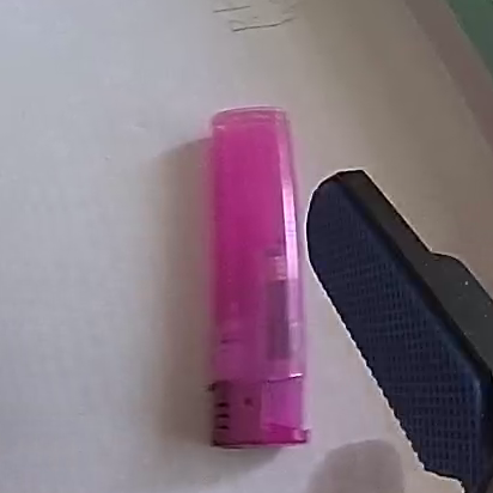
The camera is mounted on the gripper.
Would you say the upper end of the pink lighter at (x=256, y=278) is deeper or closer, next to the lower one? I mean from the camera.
deeper
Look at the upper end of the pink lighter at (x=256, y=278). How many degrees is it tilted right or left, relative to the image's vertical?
left by 1 degree
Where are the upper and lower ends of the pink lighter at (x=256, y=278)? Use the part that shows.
(x=247, y=107) and (x=255, y=447)
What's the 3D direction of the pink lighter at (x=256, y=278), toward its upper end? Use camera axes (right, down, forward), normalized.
x=-0.05, y=-0.94, z=0.33
